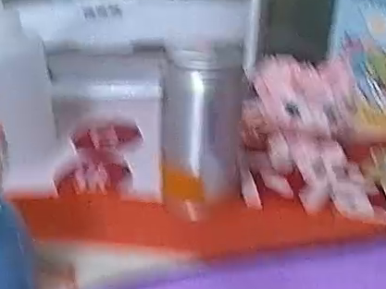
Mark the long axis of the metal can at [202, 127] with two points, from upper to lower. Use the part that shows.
[205, 40] and [199, 216]

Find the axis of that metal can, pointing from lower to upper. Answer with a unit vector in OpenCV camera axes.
x=0.02, y=-0.94, z=-0.35

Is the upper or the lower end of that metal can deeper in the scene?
the lower end

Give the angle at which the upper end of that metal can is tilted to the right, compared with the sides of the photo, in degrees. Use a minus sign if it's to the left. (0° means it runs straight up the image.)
2

